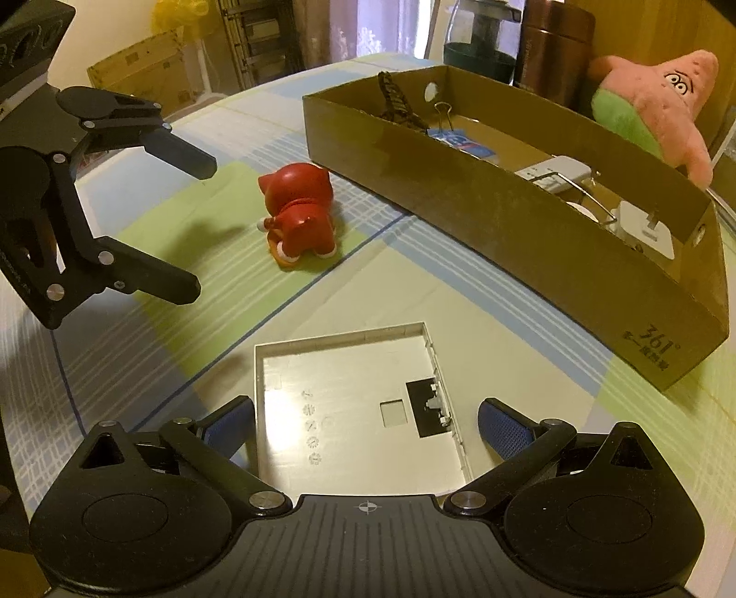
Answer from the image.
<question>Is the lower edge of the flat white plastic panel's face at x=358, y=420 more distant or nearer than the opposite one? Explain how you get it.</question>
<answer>Normal (right, down, forward): (0.01, -0.63, -0.78)
Result: nearer</answer>
